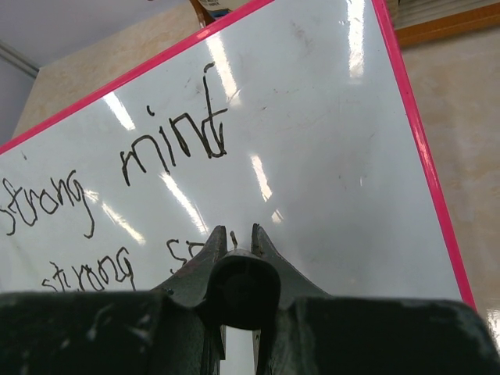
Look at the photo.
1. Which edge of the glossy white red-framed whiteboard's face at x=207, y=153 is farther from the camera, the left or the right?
left
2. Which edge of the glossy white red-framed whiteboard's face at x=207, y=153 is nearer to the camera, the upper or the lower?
upper
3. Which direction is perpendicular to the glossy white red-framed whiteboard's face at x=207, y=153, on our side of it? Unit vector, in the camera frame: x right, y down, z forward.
[-0.27, 0.26, -0.93]
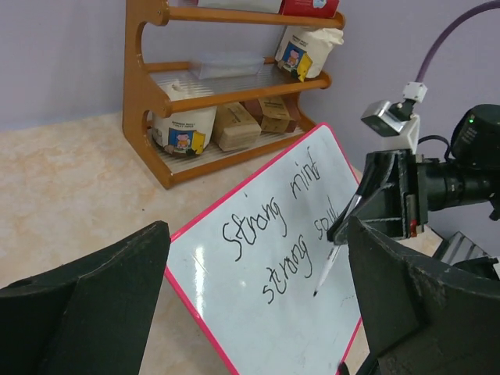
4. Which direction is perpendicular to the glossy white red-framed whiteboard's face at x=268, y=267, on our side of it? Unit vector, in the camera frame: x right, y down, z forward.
[0.65, -0.23, -0.72]
